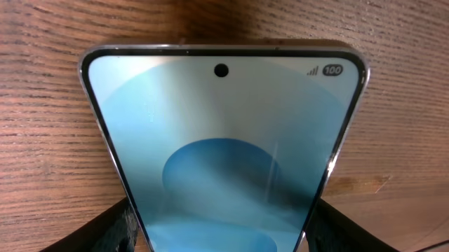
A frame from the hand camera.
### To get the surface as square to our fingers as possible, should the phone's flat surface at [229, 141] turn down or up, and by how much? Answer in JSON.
{"turn": "up", "degrees": 7}

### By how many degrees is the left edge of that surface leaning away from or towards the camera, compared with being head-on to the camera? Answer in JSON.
{"direction": "towards", "degrees": 2}

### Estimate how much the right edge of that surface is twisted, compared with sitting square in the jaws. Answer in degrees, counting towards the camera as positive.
-1

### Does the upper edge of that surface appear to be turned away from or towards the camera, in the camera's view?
towards

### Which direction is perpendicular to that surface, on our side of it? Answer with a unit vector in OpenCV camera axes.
x=0.01, y=0.54, z=-0.84

